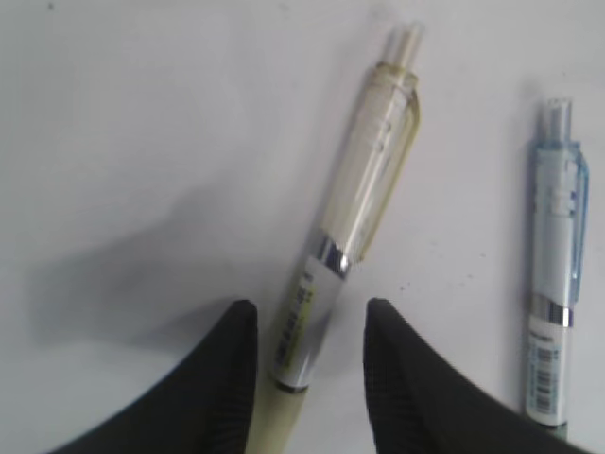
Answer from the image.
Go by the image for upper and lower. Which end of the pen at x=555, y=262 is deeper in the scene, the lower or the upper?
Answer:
Lower.
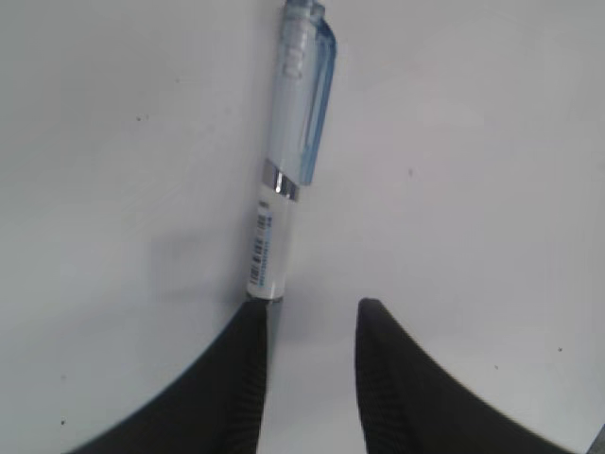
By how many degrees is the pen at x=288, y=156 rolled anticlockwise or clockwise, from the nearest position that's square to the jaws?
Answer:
11 deg clockwise.
